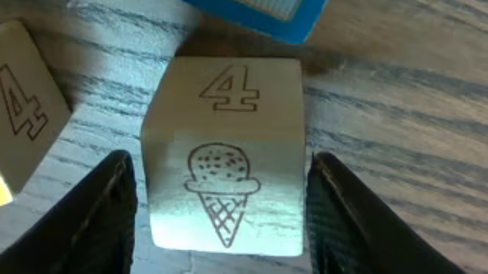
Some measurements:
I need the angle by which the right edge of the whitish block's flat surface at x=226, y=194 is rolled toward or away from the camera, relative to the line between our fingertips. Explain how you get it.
Normal (right, down, forward): [-0.08, 0.54, -0.84]
Line between the fingertips: [1.00, 0.00, 0.05]
Result: 7° toward

